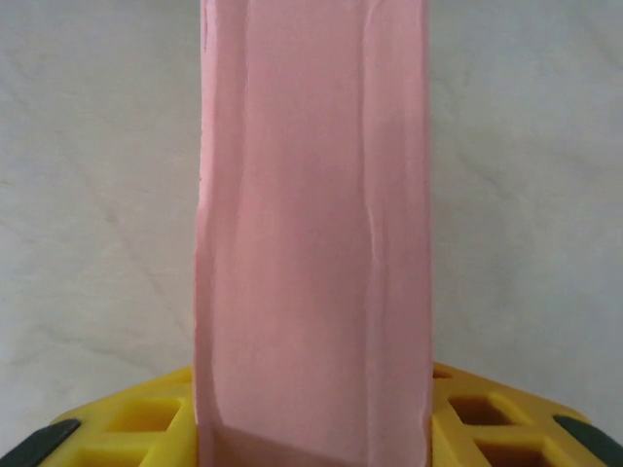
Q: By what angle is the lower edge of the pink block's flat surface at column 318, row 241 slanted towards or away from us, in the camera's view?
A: towards us by 2°
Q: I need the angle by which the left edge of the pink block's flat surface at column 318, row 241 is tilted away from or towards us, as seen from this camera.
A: towards us by 4°
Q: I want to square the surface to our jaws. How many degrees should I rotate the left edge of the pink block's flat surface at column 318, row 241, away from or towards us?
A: turn it away from us by 3°
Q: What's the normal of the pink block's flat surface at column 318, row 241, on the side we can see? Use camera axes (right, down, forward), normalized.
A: x=0.06, y=-0.05, z=-1.00
